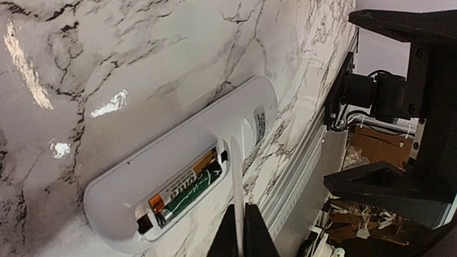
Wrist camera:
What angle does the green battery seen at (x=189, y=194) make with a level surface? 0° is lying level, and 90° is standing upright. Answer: 0°
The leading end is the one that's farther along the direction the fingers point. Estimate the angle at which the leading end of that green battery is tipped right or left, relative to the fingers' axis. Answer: 34° right
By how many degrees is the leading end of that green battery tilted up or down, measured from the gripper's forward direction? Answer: 3° up
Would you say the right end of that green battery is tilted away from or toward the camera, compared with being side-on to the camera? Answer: away from the camera
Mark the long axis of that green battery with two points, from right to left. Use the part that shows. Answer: (x=220, y=165) and (x=157, y=223)
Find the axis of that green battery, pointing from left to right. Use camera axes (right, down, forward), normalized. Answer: x=0.59, y=-0.50, z=0.63
